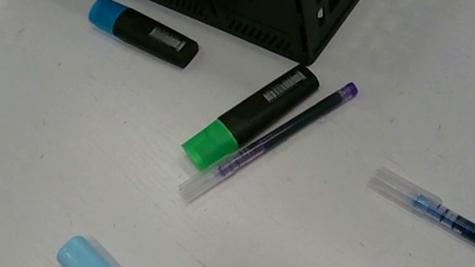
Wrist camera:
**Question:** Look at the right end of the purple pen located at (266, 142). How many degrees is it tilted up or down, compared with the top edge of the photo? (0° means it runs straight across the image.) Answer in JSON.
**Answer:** {"direction": "up", "degrees": 32}

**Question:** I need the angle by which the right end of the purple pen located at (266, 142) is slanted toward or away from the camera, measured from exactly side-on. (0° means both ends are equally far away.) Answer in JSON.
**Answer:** {"direction": "away", "degrees": 6}

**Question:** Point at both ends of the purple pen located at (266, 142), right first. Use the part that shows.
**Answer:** (356, 87) and (181, 195)

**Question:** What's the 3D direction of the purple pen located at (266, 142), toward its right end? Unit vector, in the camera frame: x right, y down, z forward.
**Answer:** [0.85, -0.52, 0.06]

